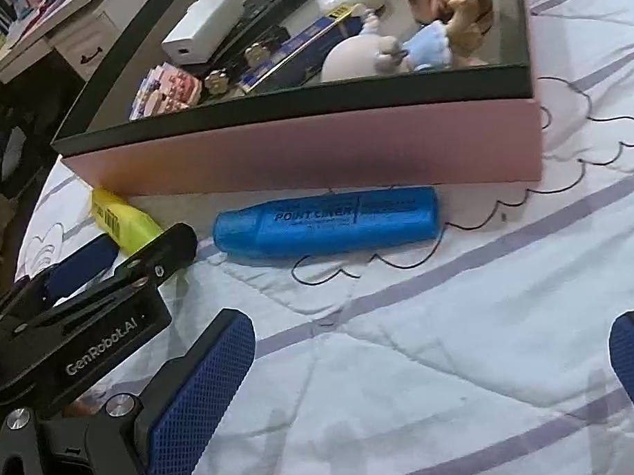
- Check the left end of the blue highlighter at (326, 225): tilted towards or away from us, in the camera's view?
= Away
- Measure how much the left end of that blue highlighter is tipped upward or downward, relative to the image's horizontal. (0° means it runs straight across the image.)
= 8 deg down
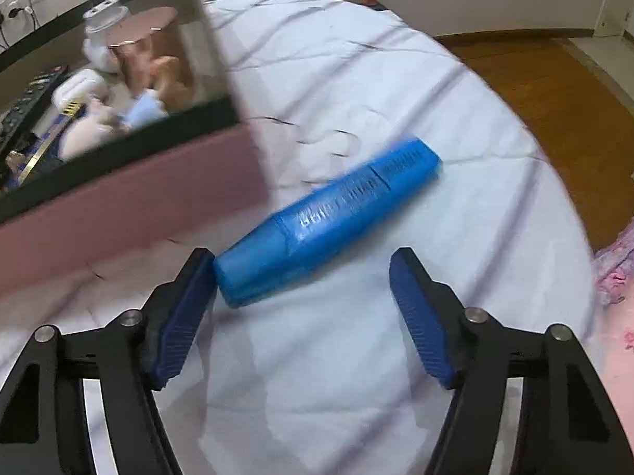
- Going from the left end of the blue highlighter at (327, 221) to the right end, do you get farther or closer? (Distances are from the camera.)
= Farther
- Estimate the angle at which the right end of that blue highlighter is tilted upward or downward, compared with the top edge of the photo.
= 33 deg up
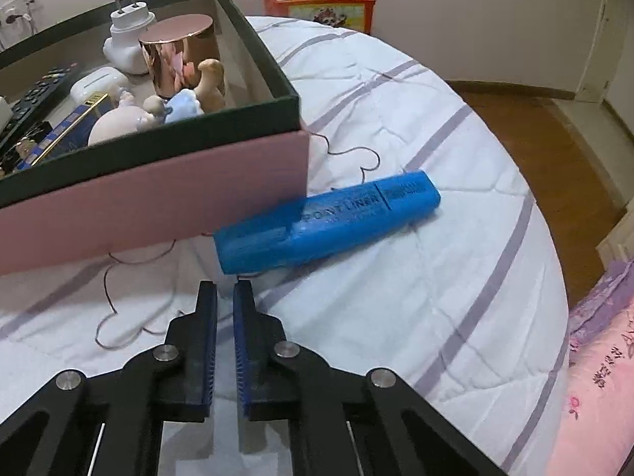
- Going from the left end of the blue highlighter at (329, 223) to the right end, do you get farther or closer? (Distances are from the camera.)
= Farther
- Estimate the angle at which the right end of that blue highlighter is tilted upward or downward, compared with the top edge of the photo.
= 18 deg up
